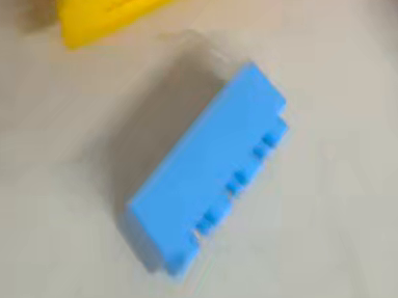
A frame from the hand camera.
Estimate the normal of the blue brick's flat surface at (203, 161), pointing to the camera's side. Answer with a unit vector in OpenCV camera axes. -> [0.06, -0.30, -0.95]
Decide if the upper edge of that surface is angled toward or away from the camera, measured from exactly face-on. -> away
